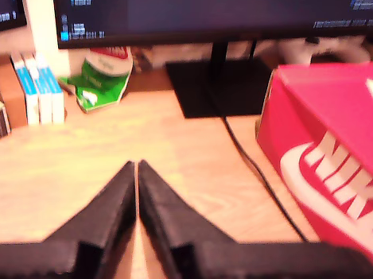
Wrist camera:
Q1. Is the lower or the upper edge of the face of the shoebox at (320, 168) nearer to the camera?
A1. The upper edge

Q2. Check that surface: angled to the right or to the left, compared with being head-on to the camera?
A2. To the left

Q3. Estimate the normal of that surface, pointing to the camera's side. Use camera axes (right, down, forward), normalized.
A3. (-0.95, 0.07, -0.29)

